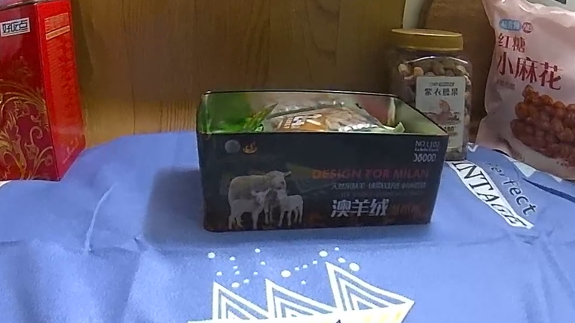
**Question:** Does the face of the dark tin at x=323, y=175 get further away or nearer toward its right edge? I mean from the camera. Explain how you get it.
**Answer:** Normal (right, down, forward): [0.16, 0.41, -0.90]
Result: further away

